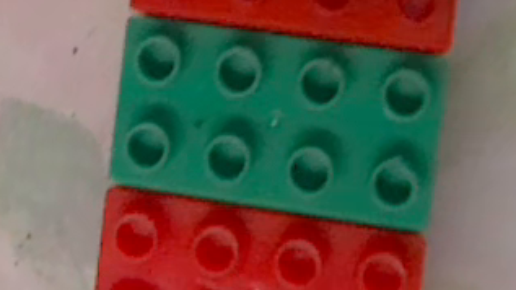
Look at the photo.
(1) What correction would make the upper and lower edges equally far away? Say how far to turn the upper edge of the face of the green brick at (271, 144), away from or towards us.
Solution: 0°.
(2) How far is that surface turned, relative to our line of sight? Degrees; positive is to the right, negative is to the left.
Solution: -1
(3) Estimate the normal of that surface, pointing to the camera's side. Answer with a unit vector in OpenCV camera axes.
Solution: [-0.03, 0.01, -1.00]
